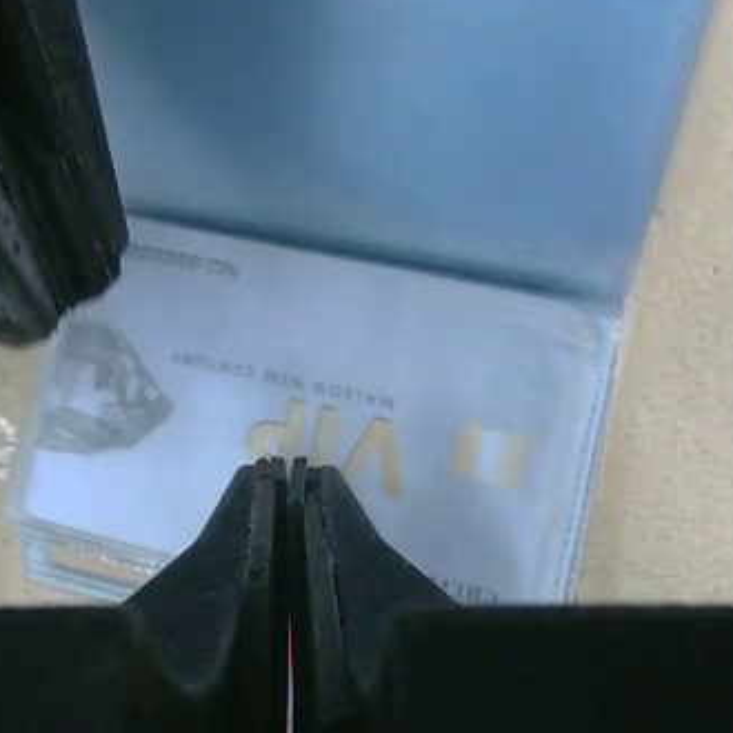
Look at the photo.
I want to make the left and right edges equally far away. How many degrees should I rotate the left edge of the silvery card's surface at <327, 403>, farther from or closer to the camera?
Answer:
turn it closer to the camera by 8 degrees
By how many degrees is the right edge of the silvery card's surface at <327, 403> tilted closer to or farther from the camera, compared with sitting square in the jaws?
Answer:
closer by 10 degrees
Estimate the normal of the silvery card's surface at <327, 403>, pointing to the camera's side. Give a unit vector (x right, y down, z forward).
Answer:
[-0.09, -0.01, -1.00]
